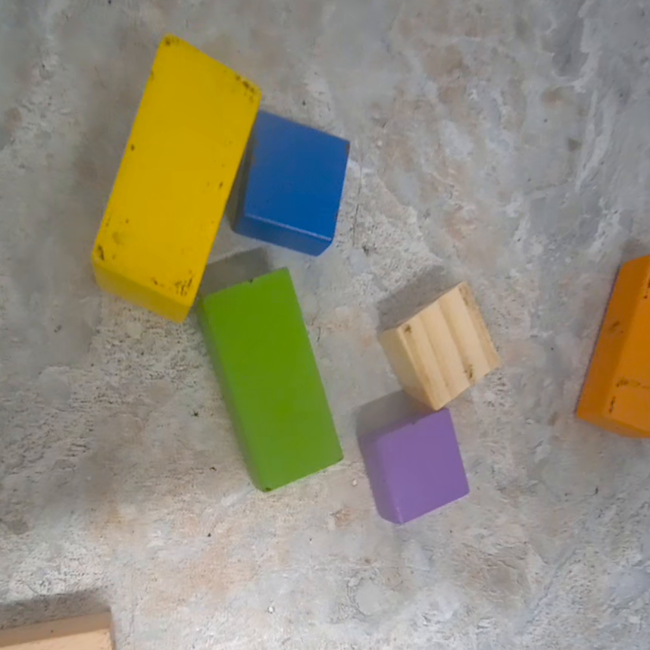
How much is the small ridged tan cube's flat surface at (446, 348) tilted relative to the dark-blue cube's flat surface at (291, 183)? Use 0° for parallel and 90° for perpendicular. 2 degrees.
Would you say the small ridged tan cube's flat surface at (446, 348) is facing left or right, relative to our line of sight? Right.
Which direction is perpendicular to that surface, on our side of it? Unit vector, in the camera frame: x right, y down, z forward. (0.35, -0.15, -0.93)
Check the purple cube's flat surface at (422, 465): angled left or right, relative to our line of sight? Right.
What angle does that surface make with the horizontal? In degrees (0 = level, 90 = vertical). 0 degrees.
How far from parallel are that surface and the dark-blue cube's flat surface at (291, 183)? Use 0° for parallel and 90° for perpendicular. 2 degrees.
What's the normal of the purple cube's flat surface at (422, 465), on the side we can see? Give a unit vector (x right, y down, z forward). (0.34, -0.14, -0.93)
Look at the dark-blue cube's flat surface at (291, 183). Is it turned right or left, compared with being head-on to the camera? Right.
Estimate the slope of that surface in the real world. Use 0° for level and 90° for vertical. 2 degrees.
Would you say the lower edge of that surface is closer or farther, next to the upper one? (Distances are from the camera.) Closer.
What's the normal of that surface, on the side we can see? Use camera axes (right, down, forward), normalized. (0.34, -0.18, -0.92)
